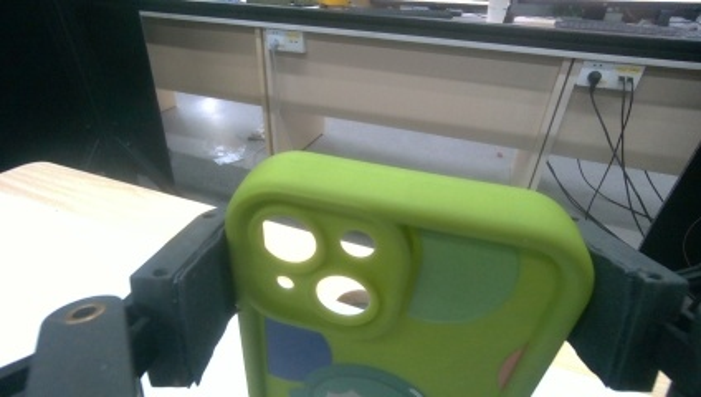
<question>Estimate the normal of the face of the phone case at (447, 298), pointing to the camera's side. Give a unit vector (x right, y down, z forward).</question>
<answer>[-0.17, 0.41, -0.90]</answer>
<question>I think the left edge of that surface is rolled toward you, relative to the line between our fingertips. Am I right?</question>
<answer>Nope.</answer>
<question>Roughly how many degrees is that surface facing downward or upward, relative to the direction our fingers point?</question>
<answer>7 deg down.</answer>
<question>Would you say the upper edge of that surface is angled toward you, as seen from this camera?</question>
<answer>Yep.</answer>
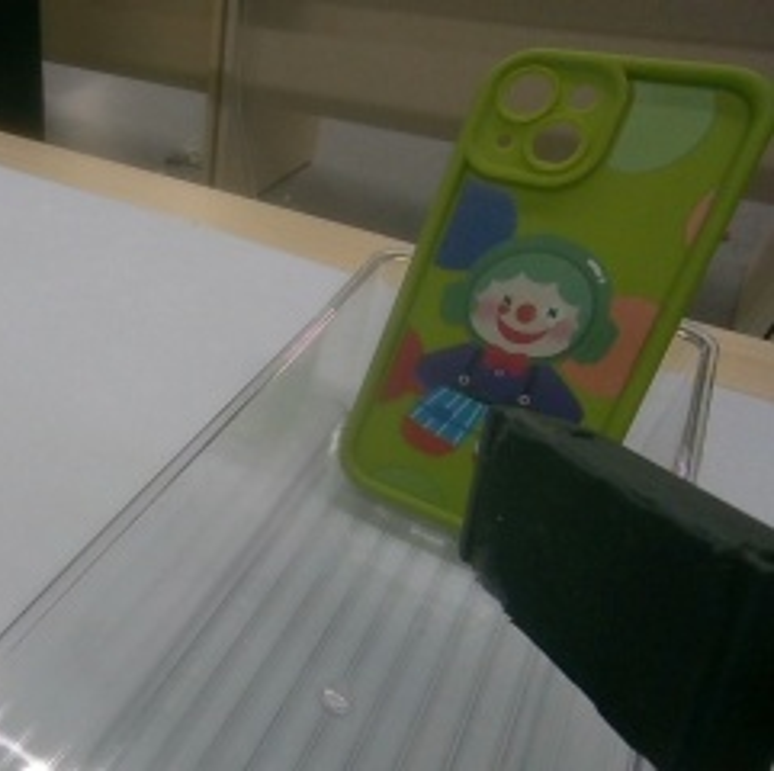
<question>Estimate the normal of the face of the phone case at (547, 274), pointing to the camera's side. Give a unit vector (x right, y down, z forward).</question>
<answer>[-0.22, 0.19, -0.96]</answer>
